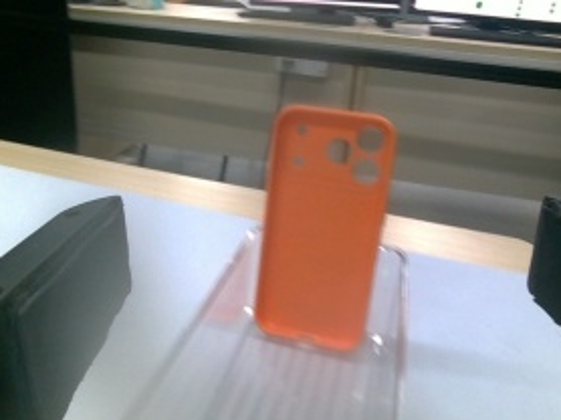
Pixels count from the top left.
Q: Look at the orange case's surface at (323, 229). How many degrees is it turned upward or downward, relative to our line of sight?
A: 16 deg down.
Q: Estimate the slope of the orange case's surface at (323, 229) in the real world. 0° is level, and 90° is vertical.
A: 72 deg.
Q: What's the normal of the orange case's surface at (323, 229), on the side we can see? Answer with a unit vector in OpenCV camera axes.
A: x=-0.22, y=0.22, z=-0.95
